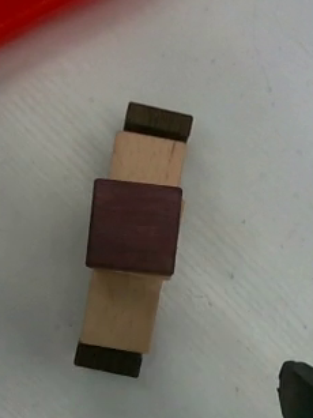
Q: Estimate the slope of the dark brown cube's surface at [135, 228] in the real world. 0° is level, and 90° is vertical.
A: 3 deg.
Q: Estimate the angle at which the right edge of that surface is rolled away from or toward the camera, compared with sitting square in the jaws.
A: Away by 1 deg.
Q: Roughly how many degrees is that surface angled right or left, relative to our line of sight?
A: Right by 2 deg.
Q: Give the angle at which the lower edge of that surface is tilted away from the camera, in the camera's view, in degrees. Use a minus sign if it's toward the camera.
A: -6
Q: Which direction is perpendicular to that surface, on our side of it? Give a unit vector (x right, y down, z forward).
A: x=0.07, y=-0.14, z=-0.99
